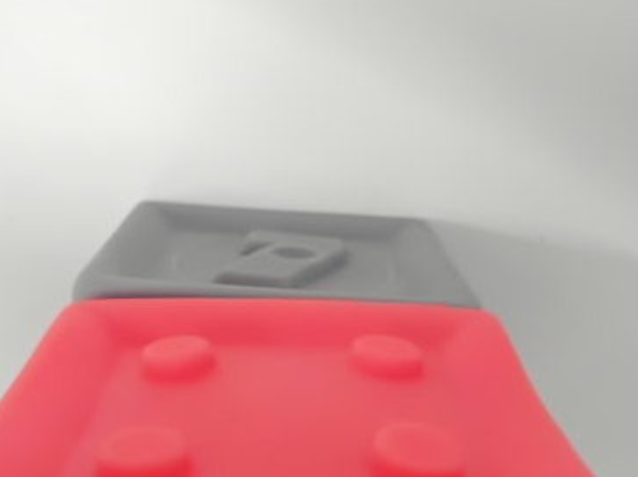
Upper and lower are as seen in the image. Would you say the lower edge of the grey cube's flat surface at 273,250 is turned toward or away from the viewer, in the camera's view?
Toward the viewer

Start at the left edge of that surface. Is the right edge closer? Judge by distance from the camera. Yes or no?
No

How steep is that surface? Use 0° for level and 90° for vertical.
90 degrees

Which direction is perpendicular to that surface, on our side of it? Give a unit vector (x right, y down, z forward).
(0.12, -0.97, -0.22)

